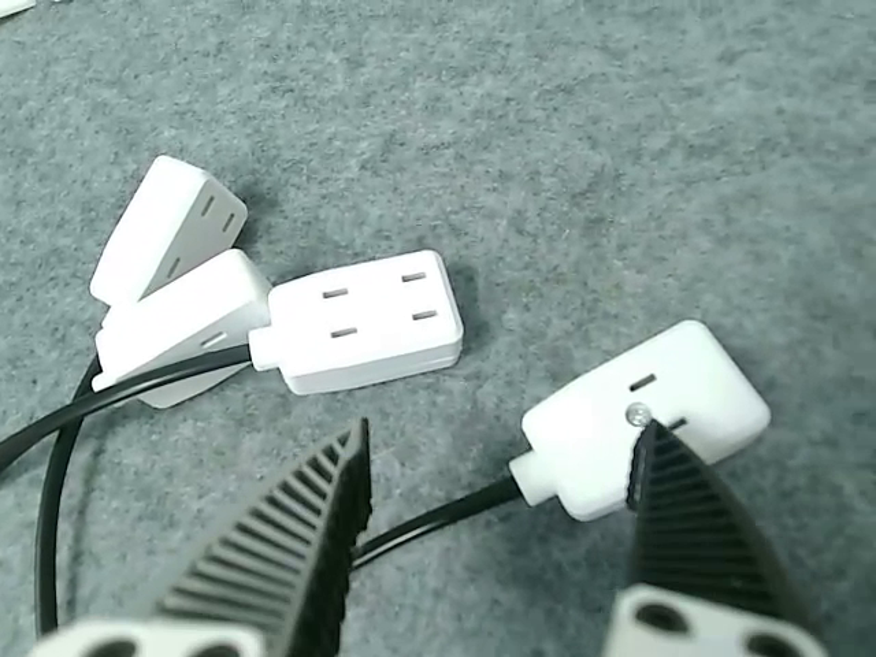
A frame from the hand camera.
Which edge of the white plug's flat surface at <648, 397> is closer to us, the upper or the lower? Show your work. Normal (right, down, forward): (-0.25, -0.35, -0.90)
Result: The lower edge.
